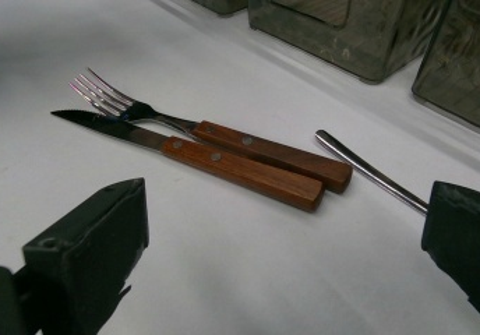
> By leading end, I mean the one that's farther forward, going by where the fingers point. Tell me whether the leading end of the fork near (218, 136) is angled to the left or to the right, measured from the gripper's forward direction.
left
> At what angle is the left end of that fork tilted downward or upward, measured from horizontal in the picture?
up by 18 deg
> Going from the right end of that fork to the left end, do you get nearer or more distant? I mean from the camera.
more distant
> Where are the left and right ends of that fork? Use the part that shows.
(68, 88) and (350, 178)
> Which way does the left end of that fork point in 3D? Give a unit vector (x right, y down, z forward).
[-0.84, -0.30, 0.45]
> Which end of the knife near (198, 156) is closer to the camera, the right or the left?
right
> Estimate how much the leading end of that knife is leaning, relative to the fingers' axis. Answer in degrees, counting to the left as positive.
63
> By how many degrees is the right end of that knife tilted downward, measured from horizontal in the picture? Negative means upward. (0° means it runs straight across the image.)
19
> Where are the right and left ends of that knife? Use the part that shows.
(321, 197) and (53, 107)
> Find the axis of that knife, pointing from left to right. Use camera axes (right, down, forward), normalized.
[0.86, 0.29, -0.42]
